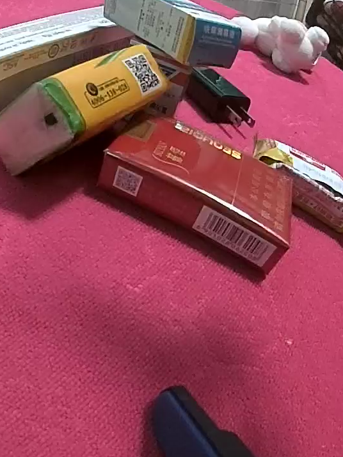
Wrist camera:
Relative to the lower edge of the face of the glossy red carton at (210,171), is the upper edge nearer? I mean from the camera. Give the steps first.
Normal (right, down, forward): x=0.34, y=-0.65, z=-0.68
Result: no

